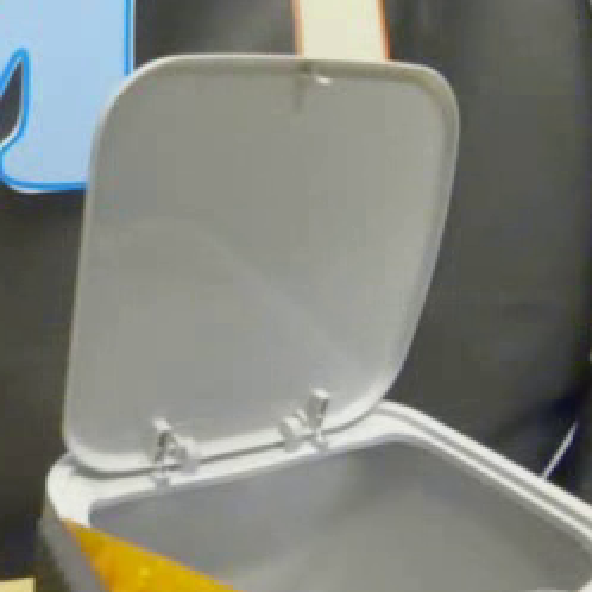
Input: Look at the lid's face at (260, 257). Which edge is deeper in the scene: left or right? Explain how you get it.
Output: Normal (right, down, forward): [0.58, 0.41, -0.70]
Result: The right edge
